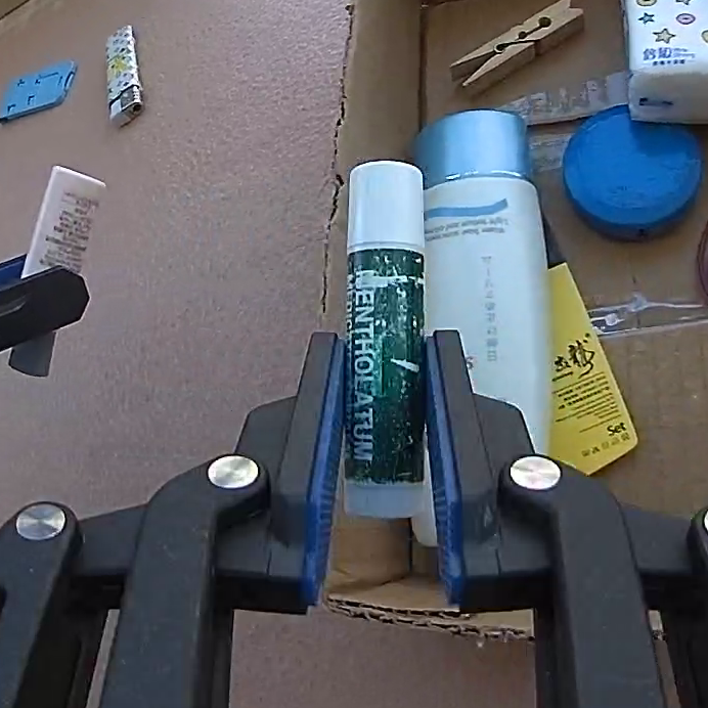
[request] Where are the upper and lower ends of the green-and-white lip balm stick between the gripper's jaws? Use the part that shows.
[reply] (386, 160) and (385, 520)
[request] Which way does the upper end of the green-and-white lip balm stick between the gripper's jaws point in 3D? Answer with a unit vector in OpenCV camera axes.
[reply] x=0.02, y=-0.98, z=0.19
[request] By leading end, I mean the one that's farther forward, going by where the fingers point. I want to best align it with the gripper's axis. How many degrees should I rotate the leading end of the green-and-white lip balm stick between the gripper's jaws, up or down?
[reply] Turn it 49° down.
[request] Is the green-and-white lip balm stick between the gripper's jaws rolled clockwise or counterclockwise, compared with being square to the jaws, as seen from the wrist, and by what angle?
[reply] 0°.
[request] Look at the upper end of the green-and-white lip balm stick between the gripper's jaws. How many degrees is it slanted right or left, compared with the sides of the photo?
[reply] 0°.
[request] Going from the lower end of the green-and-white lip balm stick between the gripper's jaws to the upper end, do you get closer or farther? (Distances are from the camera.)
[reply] Farther.
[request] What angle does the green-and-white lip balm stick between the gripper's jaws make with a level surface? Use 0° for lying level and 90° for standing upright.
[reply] 3°.
